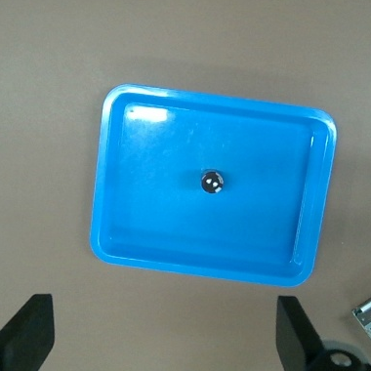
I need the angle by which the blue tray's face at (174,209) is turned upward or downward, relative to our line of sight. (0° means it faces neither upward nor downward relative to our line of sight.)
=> 13° down.
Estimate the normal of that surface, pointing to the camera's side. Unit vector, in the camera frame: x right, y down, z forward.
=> [-0.02, 0.16, -0.99]
